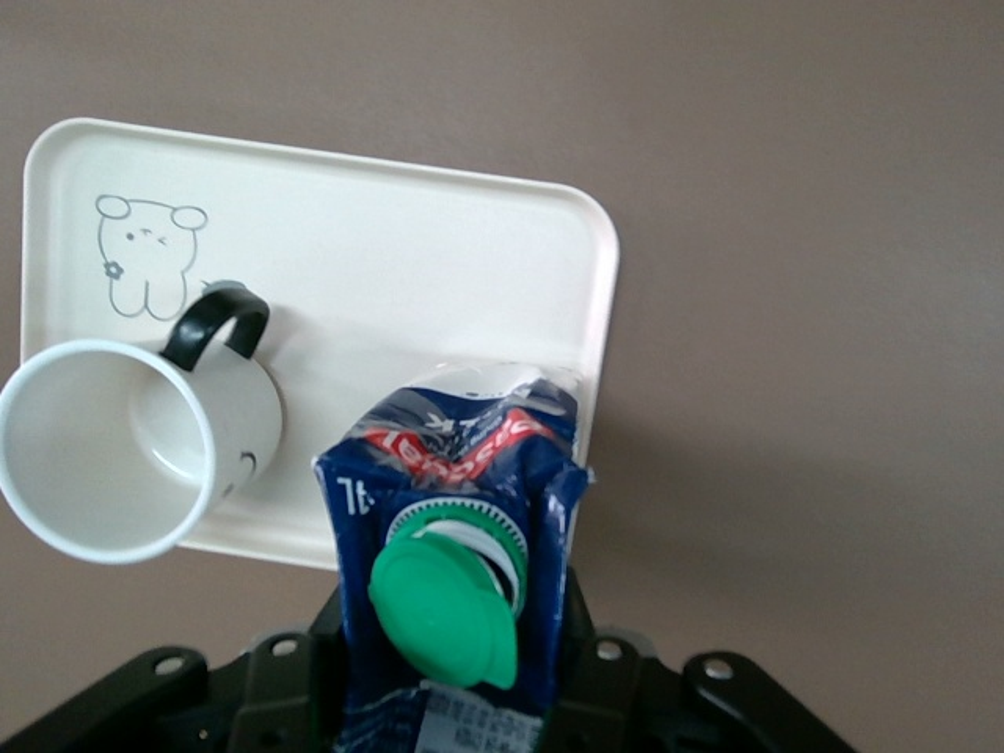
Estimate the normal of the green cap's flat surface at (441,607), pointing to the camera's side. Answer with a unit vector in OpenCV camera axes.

(-0.31, 0.18, -0.93)

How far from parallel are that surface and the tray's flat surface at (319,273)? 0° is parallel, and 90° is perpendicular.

16°.

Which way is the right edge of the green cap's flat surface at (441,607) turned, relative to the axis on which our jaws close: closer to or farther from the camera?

Closer to the camera.

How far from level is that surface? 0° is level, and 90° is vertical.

16°.

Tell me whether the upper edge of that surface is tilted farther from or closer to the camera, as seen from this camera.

Closer to the camera.

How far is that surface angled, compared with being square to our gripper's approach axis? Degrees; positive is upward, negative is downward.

-4

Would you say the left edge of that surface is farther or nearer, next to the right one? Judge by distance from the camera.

Farther.

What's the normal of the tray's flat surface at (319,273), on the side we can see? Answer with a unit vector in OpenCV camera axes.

(-0.04, 0.12, -0.99)

